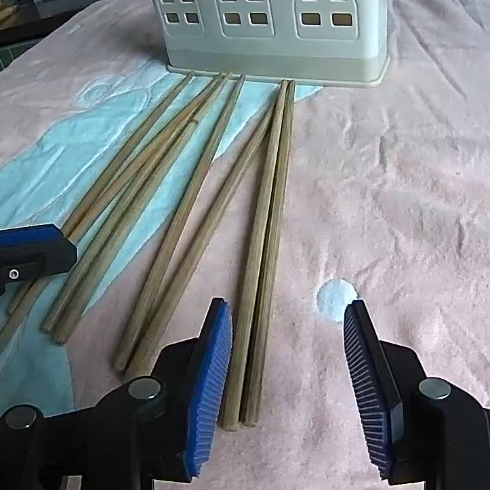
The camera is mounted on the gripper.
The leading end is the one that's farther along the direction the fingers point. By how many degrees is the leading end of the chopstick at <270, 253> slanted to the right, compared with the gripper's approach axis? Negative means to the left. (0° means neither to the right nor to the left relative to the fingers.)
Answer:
6
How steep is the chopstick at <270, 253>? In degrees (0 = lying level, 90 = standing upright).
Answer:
1 degree
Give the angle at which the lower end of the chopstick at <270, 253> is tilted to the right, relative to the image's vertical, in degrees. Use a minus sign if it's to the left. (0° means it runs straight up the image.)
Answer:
-7
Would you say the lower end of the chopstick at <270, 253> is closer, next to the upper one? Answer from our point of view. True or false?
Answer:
true
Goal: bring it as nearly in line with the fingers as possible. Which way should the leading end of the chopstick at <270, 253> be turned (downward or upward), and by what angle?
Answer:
turn it down by 34 degrees
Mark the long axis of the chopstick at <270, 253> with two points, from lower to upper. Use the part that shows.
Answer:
<248, 425> and <293, 80>
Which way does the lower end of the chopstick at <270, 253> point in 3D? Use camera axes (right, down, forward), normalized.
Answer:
(-0.14, 0.80, -0.58)
